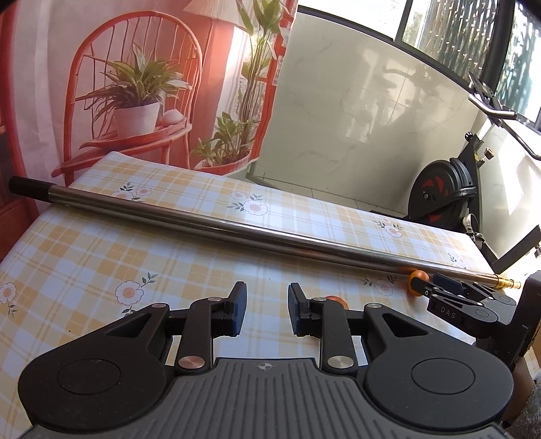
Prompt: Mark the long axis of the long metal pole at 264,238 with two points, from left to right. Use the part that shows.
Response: 9,183 and 520,284

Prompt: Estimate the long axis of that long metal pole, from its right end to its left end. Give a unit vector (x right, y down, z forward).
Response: x=-0.97, y=-0.20, z=-0.10

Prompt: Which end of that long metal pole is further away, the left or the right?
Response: Right

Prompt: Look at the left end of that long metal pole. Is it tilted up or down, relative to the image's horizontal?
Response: Up

